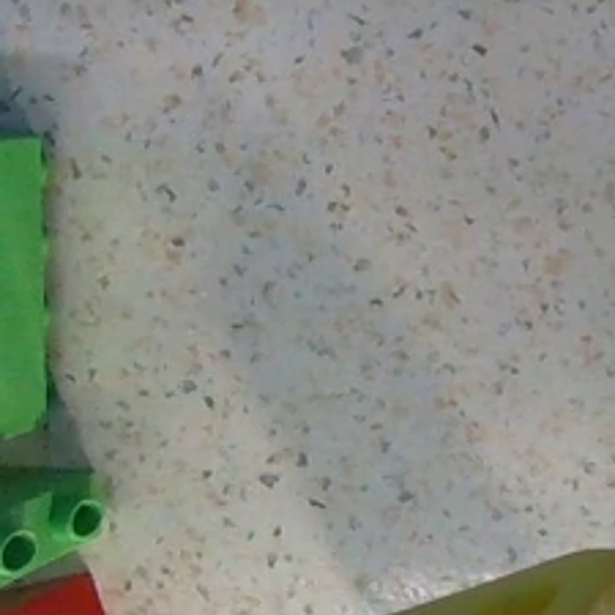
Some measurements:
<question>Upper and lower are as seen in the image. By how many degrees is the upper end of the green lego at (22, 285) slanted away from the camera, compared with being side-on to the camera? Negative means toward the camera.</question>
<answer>-12</answer>
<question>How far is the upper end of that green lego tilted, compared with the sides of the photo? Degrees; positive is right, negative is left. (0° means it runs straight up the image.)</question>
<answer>0</answer>
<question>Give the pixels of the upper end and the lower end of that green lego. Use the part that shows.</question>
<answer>(21, 137) and (23, 435)</answer>
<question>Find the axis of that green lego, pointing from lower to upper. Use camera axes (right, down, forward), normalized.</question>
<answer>x=0.00, y=-0.97, z=-0.23</answer>
